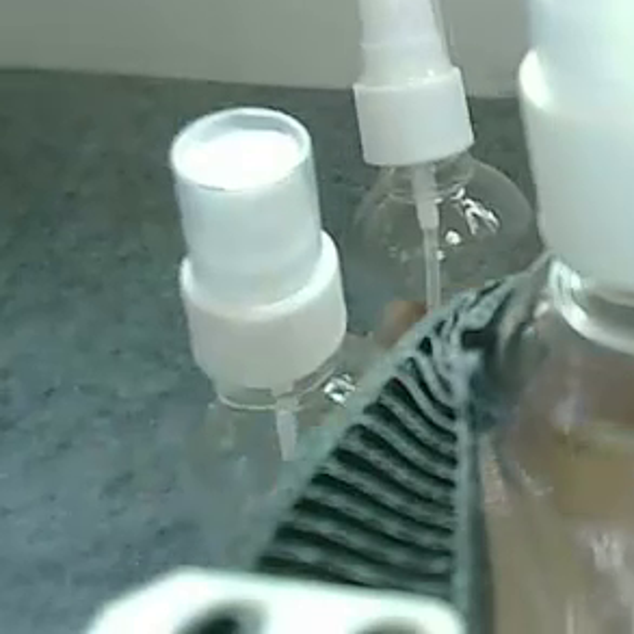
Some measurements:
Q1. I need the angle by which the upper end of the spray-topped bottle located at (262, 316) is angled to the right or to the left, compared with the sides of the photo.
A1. 5° left

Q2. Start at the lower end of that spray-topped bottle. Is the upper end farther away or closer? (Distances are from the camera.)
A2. closer

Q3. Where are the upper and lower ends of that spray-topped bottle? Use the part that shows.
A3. (243, 108) and (282, 536)

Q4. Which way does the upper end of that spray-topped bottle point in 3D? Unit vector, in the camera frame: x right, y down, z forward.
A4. x=-0.06, y=-0.73, z=-0.68

